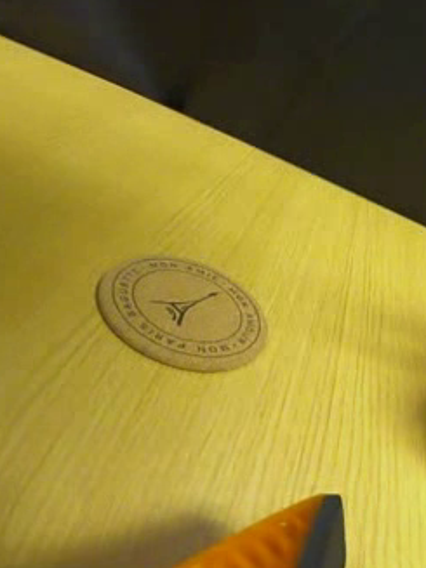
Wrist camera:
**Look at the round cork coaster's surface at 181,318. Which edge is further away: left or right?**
the right edge

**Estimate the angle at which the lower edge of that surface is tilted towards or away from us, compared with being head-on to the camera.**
towards us by 48 deg

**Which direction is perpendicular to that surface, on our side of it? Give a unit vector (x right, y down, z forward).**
[0.33, -0.75, -0.58]

